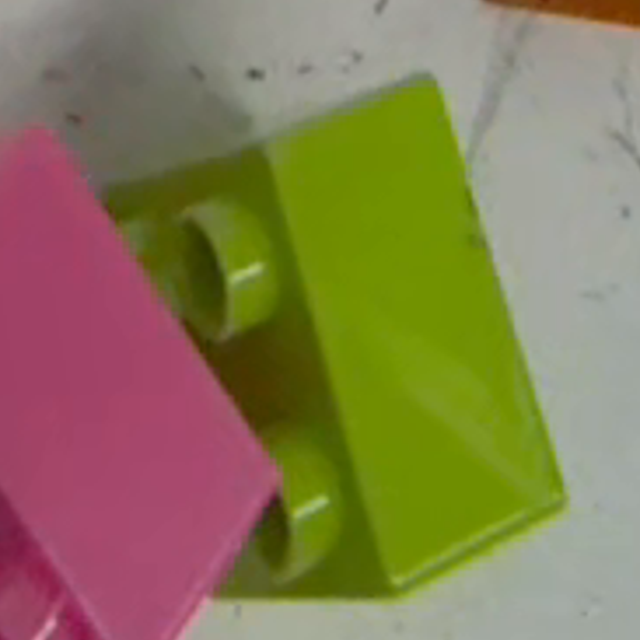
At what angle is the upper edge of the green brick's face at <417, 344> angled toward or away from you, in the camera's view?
6° away.
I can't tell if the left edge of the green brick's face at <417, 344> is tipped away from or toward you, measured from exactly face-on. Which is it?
Toward.
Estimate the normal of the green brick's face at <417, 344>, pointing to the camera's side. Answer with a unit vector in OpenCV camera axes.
(0.53, -0.09, -0.84)
